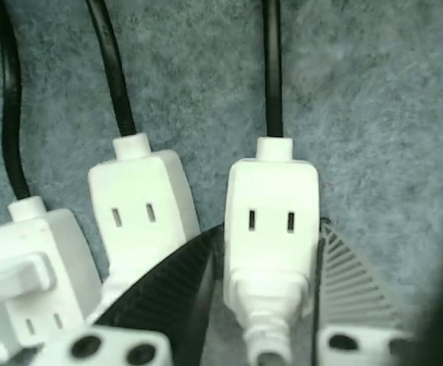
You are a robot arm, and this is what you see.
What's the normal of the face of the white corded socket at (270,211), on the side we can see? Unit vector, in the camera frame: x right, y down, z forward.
(-0.12, 0.03, -0.99)
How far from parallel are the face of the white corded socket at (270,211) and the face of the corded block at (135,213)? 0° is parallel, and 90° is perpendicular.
6 degrees
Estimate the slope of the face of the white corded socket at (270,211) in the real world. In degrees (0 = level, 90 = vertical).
13 degrees
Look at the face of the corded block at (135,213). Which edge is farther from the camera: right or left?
The left edge
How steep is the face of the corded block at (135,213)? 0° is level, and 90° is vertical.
7 degrees
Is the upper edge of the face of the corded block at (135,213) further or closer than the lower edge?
Closer
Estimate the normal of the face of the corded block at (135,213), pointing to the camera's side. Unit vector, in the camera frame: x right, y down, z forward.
(-0.16, 0.12, -0.98)
